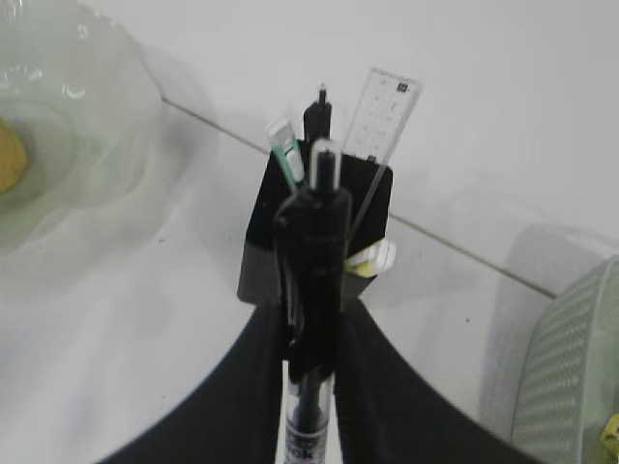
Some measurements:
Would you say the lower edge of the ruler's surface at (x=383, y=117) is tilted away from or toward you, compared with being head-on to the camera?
Away.
